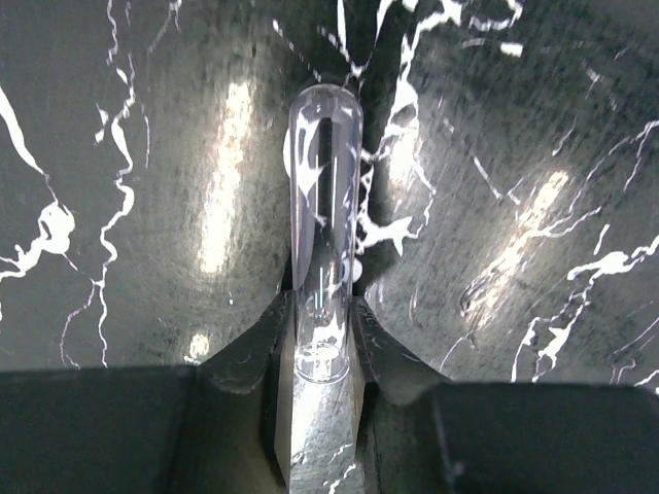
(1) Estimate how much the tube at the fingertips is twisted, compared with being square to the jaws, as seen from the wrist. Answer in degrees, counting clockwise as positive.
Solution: 1
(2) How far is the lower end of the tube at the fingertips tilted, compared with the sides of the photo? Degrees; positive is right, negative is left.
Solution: -2
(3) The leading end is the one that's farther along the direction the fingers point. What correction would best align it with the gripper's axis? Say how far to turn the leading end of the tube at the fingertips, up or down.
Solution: turn it down by 72°
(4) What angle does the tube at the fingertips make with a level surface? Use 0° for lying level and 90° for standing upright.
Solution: 1°
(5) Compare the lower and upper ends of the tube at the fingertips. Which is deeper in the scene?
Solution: the lower end
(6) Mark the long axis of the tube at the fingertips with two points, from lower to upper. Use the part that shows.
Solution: 319,383 and 327,84
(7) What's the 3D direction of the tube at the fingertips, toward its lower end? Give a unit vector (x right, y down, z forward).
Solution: x=-0.03, y=0.86, z=0.52
